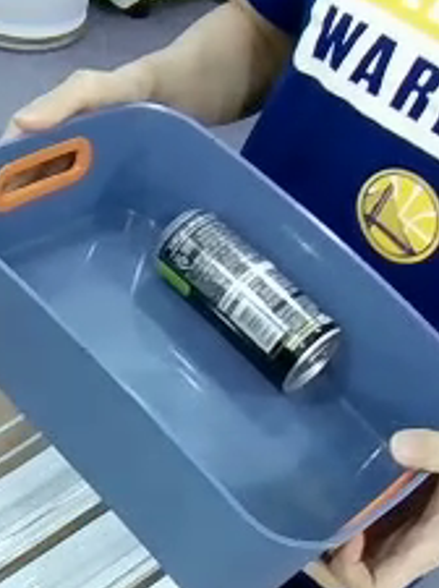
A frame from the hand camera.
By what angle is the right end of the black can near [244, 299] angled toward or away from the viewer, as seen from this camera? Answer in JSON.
{"direction": "toward", "degrees": 21}
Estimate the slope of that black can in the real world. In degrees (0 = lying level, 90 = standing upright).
3°
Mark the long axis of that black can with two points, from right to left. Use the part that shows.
[320, 371] and [165, 229]
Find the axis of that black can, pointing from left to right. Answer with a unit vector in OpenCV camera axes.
(0.69, 0.62, -0.37)
